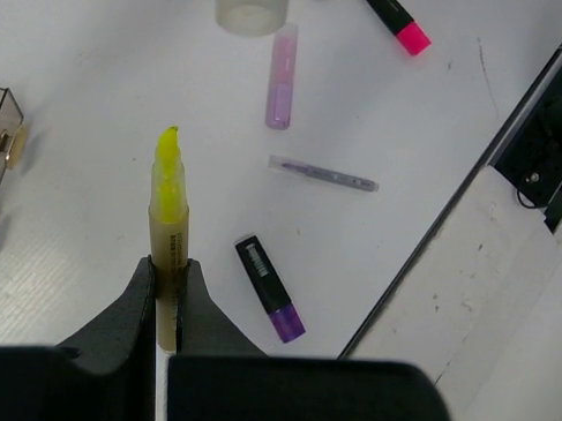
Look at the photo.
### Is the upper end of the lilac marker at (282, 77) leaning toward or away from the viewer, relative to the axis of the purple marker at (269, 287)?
Away.

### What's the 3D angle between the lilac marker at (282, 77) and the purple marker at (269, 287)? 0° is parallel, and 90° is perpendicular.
35°.

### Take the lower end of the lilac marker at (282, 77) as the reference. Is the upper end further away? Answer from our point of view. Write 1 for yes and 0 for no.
1

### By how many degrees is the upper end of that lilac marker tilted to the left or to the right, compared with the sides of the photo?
Right by 5°.

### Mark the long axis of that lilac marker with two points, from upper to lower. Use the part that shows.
(286, 23) and (277, 128)

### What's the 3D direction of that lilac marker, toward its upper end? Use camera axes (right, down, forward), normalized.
(0.08, -0.96, 0.27)

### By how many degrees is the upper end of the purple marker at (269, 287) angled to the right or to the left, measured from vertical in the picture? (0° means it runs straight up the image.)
Left by 28°.

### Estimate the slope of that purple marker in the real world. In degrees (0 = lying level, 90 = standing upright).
3°.

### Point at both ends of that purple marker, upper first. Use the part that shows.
(243, 239) and (295, 338)

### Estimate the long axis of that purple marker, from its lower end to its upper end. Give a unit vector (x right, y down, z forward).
(-0.47, -0.88, 0.02)

